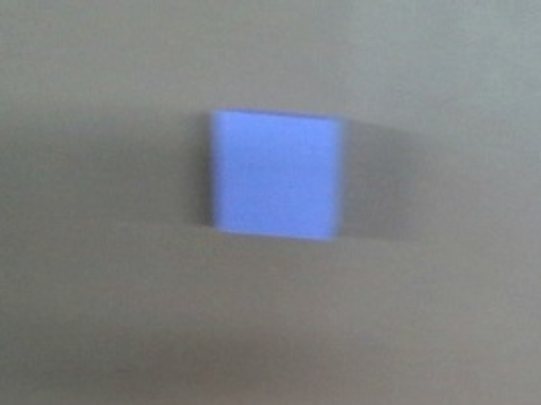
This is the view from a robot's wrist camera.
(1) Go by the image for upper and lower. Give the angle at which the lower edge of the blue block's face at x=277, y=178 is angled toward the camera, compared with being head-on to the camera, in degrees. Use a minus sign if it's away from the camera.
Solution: -5
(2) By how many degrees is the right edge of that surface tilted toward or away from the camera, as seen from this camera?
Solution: 9 degrees toward the camera
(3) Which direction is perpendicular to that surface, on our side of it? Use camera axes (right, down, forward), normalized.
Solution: x=-0.16, y=0.11, z=-0.98
